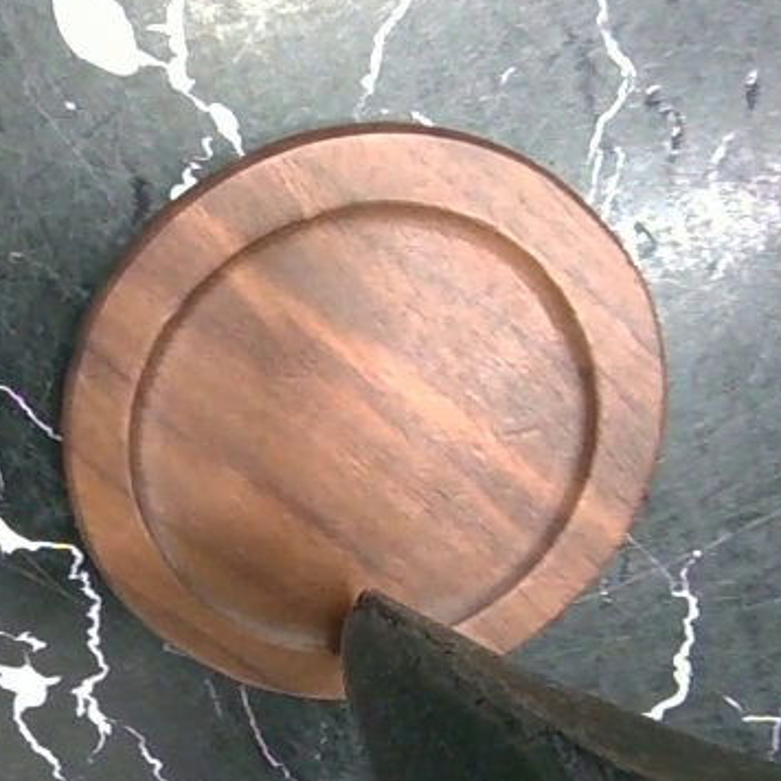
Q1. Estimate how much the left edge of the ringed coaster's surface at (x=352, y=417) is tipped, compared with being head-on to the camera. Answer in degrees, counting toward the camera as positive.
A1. 14

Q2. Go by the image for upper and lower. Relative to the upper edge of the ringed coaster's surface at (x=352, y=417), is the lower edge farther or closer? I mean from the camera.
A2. farther

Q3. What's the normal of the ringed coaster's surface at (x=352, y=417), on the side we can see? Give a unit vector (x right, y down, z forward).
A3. x=0.27, y=0.23, z=-0.94

